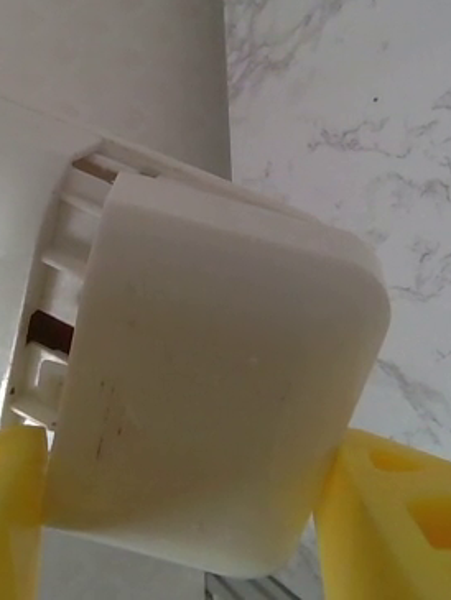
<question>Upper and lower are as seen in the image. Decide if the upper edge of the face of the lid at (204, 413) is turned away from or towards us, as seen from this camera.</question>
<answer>towards us</answer>
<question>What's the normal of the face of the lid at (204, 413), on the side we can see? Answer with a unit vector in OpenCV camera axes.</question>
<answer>(-0.05, 0.43, -0.90)</answer>
